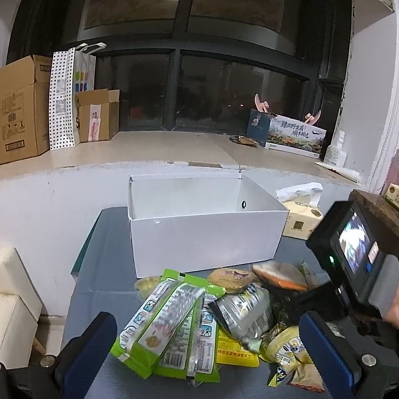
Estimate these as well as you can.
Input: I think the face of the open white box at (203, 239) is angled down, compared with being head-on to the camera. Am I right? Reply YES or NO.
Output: YES
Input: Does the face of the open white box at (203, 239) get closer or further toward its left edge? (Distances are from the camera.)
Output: Closer.
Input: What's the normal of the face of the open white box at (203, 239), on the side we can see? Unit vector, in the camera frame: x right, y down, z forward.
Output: [0.28, 0.45, -0.85]
